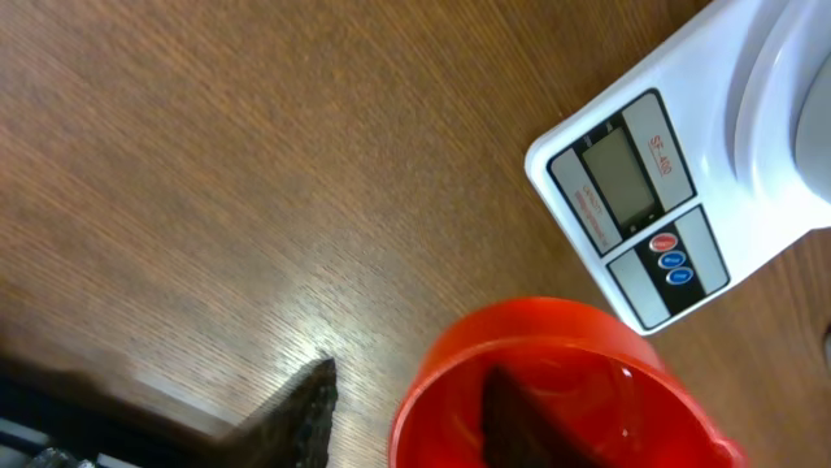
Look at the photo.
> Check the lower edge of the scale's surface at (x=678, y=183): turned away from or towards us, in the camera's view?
Away
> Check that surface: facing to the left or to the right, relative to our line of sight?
Right
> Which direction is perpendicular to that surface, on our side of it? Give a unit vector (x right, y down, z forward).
x=0.16, y=0.48, z=-0.86
